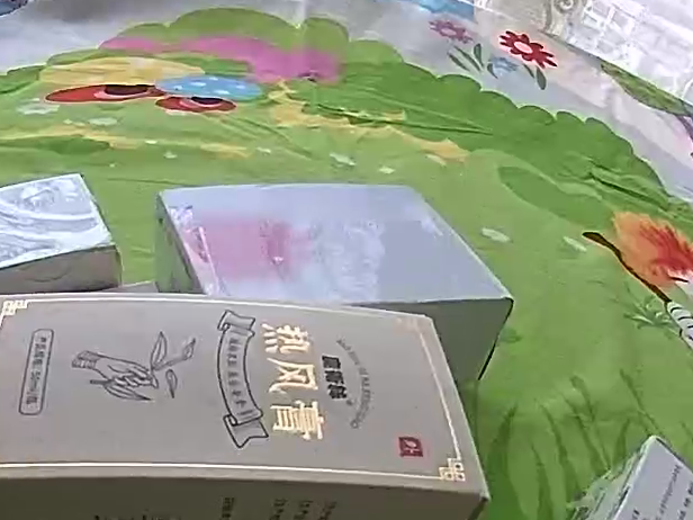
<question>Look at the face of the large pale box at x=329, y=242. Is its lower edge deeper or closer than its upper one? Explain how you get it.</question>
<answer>Normal (right, down, forward): [0.21, -0.81, -0.55]
Result: closer</answer>
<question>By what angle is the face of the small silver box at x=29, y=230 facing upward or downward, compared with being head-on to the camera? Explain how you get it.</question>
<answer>Normal (right, down, forward): [0.25, -0.78, -0.57]
Result: 55 degrees upward</answer>
